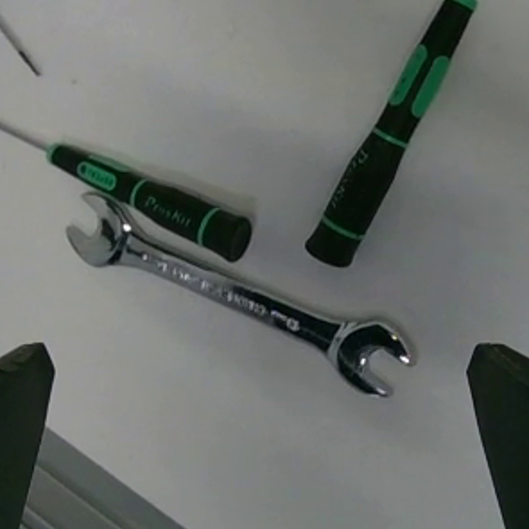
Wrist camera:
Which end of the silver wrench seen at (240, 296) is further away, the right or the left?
Left
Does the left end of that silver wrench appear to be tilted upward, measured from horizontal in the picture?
Yep
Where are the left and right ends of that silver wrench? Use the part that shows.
(72, 219) and (407, 371)
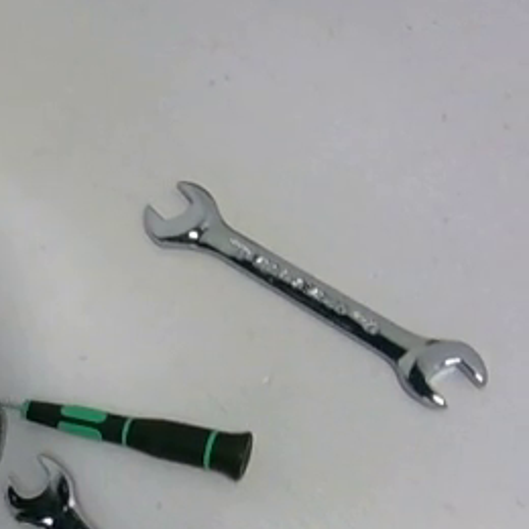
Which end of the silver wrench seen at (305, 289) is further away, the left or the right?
Left
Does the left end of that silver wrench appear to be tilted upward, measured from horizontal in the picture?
Yep
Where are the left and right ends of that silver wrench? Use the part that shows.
(153, 196) and (475, 394)
